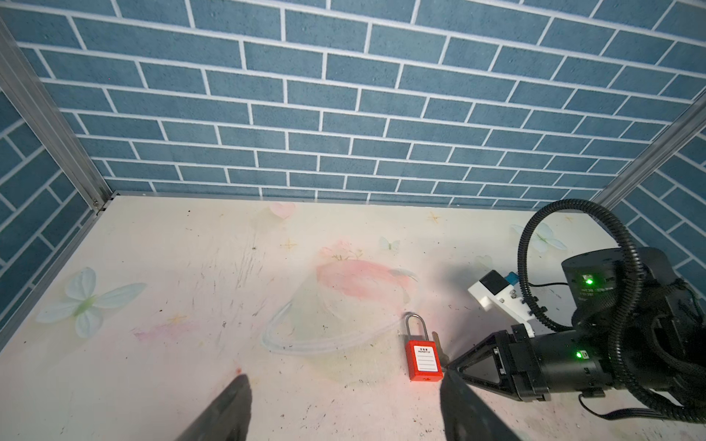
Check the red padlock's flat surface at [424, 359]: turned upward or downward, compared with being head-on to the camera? upward
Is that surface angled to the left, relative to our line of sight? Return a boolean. false
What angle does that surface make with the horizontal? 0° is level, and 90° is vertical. 0 deg
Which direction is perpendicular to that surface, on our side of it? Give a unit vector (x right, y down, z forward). [0.15, -0.72, -0.67]
